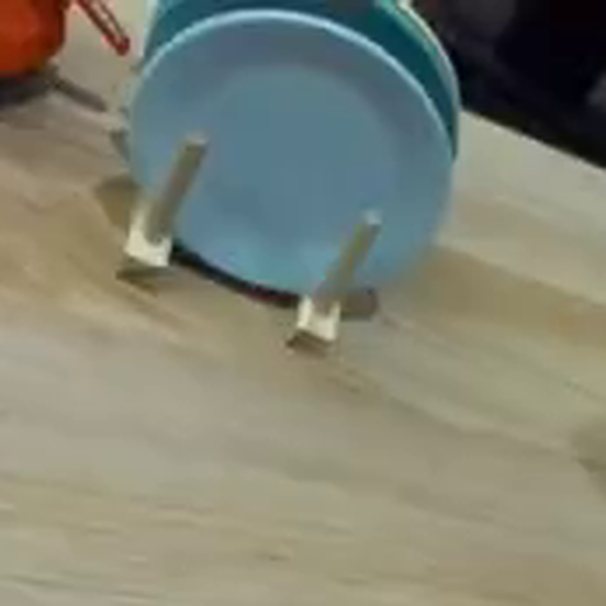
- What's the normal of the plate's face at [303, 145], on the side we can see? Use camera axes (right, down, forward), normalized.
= (-0.09, 0.66, -0.75)
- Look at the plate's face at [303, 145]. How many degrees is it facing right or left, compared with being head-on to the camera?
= 7 degrees left
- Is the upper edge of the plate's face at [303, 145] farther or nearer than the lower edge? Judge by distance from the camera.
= Nearer
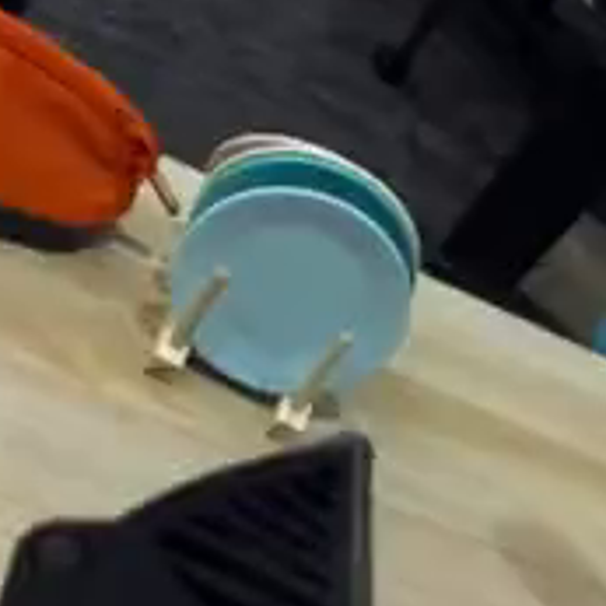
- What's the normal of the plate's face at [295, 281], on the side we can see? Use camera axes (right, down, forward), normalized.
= (-0.11, 0.54, -0.83)
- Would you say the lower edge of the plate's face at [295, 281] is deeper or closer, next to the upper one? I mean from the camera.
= Deeper
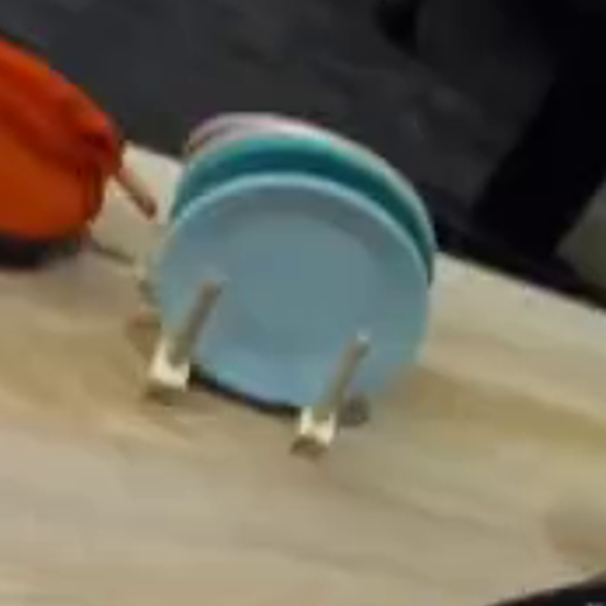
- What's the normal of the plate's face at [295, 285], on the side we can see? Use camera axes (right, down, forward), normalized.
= (-0.07, 0.56, -0.83)
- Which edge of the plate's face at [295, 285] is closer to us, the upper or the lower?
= Upper
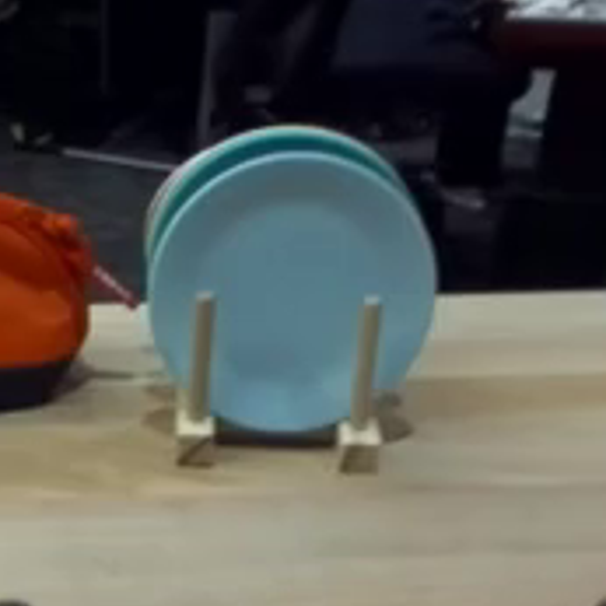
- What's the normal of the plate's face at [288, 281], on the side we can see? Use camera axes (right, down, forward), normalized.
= (0.11, 0.27, -0.96)
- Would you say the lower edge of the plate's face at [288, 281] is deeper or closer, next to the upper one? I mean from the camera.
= Deeper
